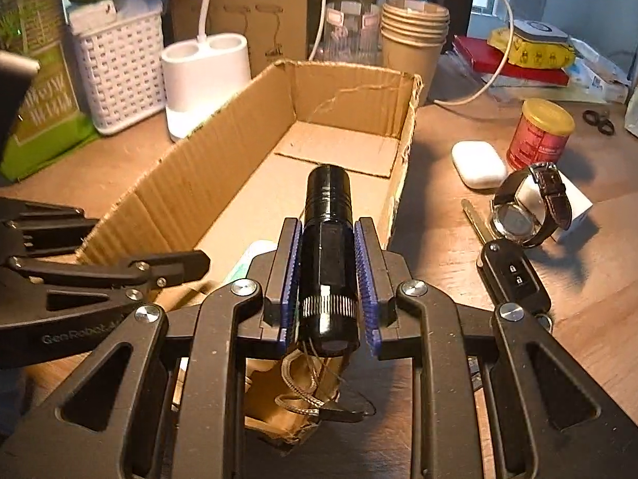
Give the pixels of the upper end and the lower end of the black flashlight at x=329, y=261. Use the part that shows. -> x=332, y=165 and x=326, y=357
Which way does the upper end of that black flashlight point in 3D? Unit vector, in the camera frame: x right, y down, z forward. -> x=0.05, y=-0.79, z=0.61
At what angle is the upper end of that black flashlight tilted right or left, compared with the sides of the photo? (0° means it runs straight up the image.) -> Right by 2°
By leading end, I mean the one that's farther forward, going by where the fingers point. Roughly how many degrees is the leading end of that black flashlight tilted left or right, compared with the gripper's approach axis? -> Right by 2°
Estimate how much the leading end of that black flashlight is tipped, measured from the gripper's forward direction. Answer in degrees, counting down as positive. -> -20
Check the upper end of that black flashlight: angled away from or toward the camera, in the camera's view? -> Away from the camera
